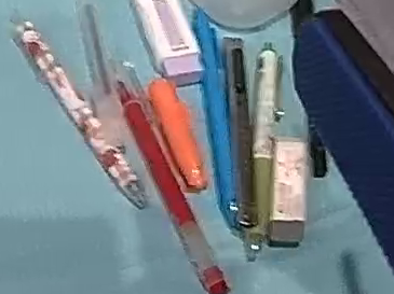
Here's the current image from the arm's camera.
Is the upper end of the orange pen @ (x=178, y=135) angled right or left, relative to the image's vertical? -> Left.
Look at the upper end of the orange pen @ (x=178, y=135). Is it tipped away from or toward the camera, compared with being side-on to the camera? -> Away.
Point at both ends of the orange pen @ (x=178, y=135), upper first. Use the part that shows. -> (x=158, y=78) and (x=198, y=191)
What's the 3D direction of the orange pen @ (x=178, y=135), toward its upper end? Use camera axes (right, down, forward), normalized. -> [-0.32, -0.84, 0.44]
